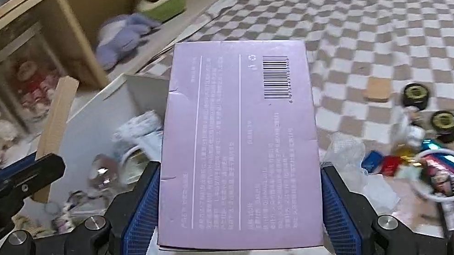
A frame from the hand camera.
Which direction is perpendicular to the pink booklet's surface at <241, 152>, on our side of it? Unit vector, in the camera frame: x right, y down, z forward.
(-0.08, -0.35, -0.93)
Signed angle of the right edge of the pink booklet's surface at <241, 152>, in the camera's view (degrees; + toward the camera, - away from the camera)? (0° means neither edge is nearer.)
2
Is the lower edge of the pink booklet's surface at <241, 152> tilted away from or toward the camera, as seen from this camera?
Toward the camera
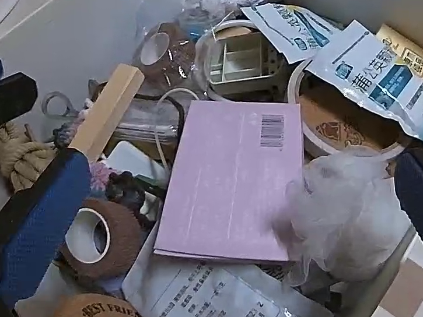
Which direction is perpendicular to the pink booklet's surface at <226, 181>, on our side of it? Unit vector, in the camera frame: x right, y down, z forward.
(-0.14, -0.57, -0.81)
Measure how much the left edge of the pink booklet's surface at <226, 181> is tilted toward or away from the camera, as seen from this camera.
Away from the camera by 7 degrees
